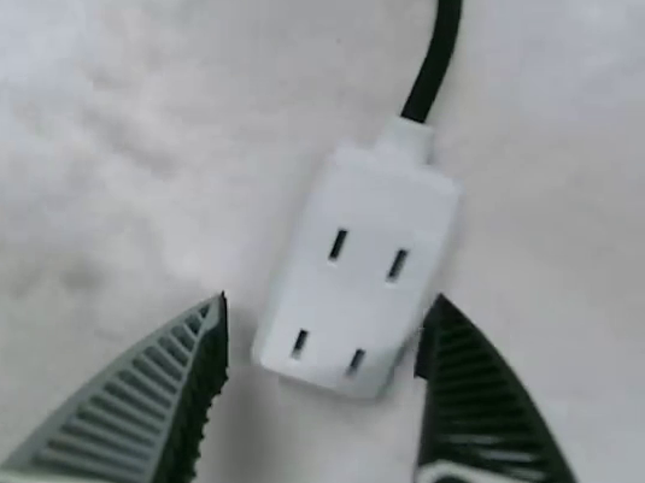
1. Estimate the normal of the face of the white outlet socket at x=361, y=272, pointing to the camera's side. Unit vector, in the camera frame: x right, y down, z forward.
x=-0.02, y=0.31, z=-0.95
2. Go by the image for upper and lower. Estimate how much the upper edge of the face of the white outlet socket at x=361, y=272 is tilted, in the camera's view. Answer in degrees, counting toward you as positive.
21
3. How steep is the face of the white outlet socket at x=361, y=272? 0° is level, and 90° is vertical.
1°.
